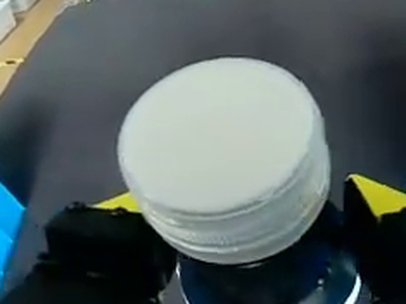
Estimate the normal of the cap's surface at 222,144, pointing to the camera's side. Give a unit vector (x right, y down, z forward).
x=-0.24, y=-0.55, z=-0.80
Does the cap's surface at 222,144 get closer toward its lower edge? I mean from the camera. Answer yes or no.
yes
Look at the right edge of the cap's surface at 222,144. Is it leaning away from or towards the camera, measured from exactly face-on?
towards
